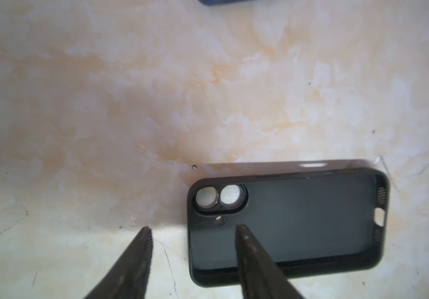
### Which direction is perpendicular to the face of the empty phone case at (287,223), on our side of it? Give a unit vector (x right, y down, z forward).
(0.21, 0.15, -0.97)

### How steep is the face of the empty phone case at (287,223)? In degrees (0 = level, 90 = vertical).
1°

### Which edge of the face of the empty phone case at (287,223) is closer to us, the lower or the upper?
upper

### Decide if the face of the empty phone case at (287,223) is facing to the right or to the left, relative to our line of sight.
right

